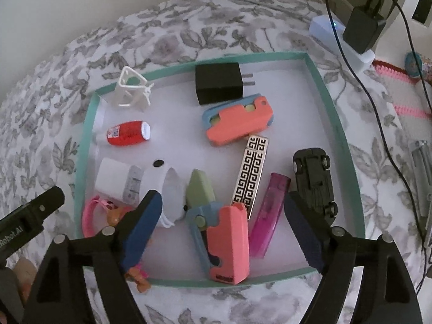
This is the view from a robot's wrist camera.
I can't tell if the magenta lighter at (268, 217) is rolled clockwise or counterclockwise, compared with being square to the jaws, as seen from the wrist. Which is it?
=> Clockwise.
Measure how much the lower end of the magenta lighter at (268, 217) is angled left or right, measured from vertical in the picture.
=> Left by 18 deg.
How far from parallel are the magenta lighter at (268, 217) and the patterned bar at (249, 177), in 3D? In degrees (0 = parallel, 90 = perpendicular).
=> 6 deg.
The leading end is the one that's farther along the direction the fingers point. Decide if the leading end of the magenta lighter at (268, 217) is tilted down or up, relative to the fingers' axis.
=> Up.
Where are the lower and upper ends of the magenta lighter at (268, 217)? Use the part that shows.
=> (253, 258) and (280, 174)
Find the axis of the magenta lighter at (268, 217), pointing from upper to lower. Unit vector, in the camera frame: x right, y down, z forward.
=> [-0.34, 0.91, -0.23]
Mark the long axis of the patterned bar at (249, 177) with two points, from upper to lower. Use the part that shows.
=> (257, 135) and (239, 218)
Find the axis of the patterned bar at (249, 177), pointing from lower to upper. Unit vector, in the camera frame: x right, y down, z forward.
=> [0.24, -0.94, 0.23]
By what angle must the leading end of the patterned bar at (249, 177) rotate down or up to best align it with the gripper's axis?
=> Turn it down by 55 deg.
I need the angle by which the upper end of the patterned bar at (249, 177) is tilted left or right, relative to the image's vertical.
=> Right by 12 deg.
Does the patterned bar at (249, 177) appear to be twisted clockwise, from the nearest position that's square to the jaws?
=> Yes.
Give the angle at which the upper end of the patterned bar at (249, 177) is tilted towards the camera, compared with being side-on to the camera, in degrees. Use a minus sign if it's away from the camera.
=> -12
